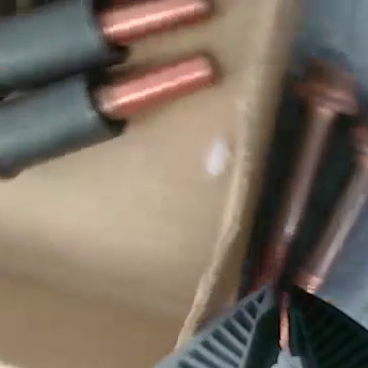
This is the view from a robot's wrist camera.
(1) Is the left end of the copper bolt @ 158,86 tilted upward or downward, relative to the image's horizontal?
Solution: Downward
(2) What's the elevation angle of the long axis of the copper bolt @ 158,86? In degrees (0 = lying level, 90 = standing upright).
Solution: 7°
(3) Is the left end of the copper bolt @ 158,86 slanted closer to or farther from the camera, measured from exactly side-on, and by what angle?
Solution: Farther from the camera by 15°
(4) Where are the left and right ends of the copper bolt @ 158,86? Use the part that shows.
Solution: 98,108 and 216,65
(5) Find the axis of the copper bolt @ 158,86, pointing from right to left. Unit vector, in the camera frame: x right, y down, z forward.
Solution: (-0.90, 0.34, 0.28)
